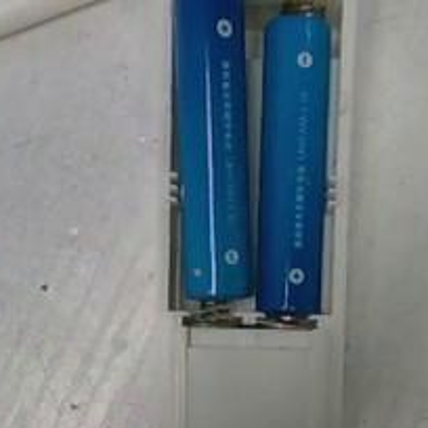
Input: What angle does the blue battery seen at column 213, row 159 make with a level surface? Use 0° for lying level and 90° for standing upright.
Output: 0°
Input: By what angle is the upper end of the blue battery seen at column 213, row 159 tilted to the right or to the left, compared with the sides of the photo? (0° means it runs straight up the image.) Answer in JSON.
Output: {"direction": "left", "degrees": 2}
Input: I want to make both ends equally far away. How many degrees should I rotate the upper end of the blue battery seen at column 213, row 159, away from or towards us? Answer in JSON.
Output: {"turn": "towards", "degrees": 16}
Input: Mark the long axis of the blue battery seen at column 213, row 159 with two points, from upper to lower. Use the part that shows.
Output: column 207, row 0 and column 218, row 300
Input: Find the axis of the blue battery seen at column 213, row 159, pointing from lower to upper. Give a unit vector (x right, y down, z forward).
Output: [-0.03, -0.98, 0.21]
